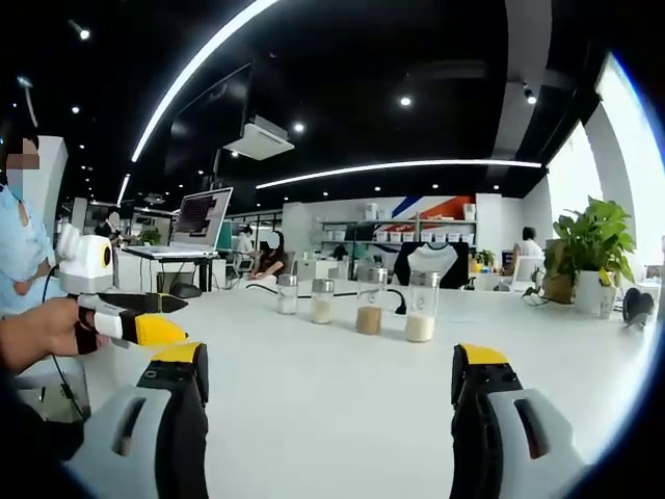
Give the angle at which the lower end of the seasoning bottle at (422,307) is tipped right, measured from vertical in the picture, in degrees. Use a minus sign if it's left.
-5
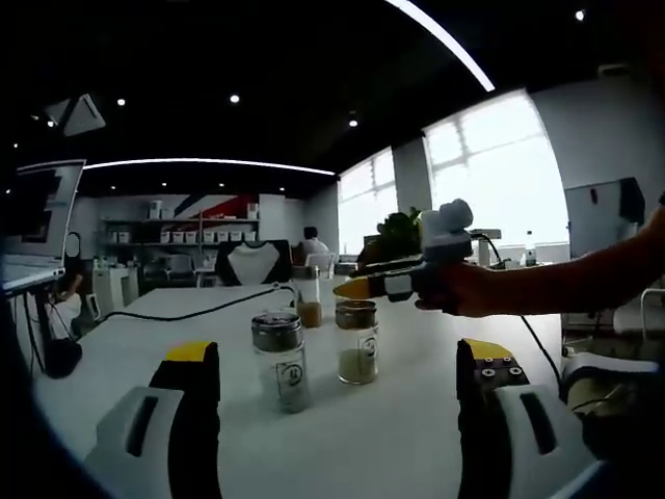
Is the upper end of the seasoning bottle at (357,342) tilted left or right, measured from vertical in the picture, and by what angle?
2 degrees left
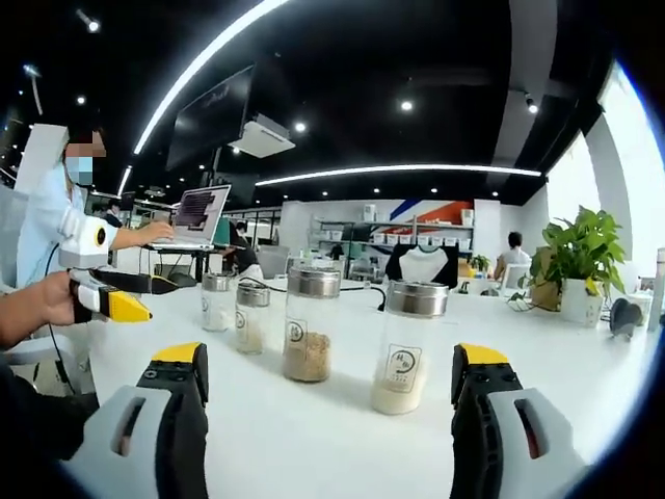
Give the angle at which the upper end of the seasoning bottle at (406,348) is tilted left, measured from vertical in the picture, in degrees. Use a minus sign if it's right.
-14
